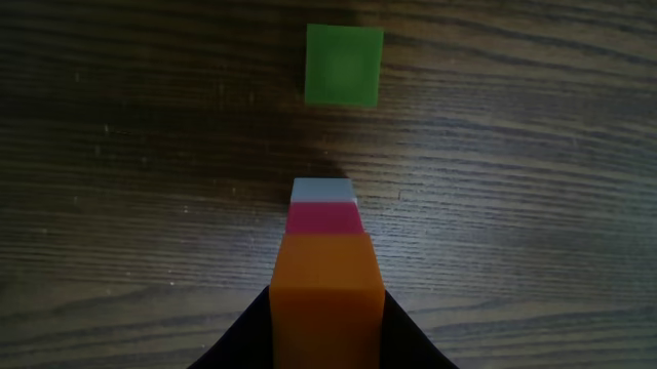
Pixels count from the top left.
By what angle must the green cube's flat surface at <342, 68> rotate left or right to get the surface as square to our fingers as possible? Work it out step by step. Normal (right, down, forward): (0.04, 0.27, -0.96)
Fingers: (0.04, -0.45, 0.89)
Result: turn it 5 deg left
